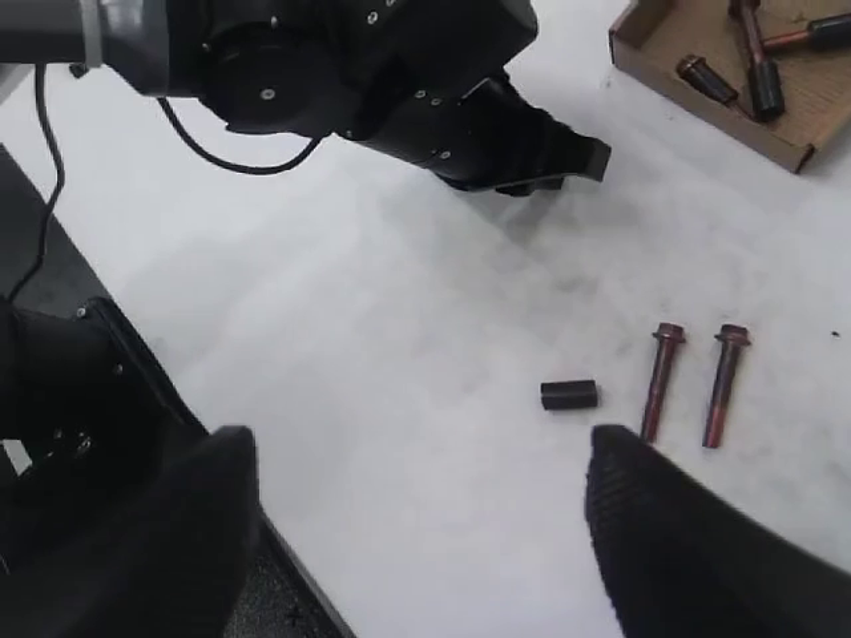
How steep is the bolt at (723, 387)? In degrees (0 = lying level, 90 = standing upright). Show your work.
Ends: upper (737, 326); lower (710, 448)
Axis, lower to upper (right, down, forward): (0.24, -0.97, 0.01)
Up: (-0.32, -0.21, -0.92)
Result: 7 deg.
